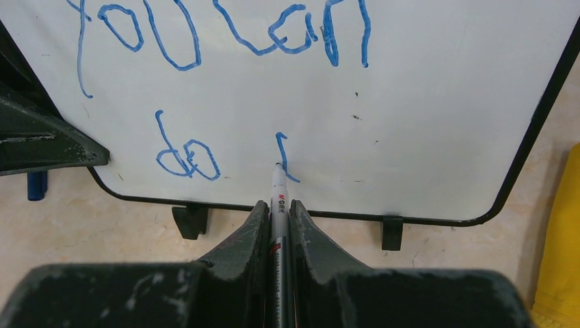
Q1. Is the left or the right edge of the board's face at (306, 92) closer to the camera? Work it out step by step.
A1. Normal (right, down, forward): [-0.20, 0.60, -0.77]
Result: right

